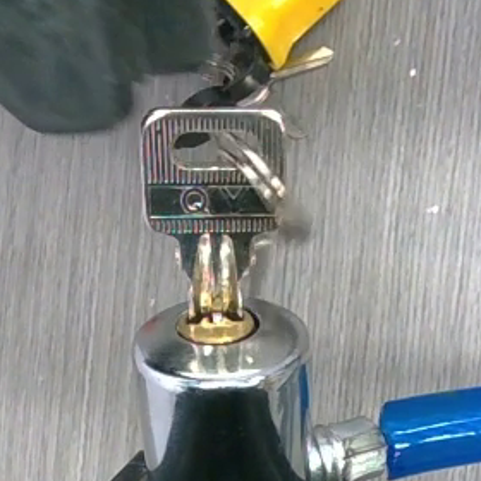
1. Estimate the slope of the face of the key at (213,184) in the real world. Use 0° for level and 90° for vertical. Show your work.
Normal (right, down, forward): x=0.04, y=0.26, z=-0.96
Up: x=-0.34, y=-0.17, z=-0.92
Result: 34°.
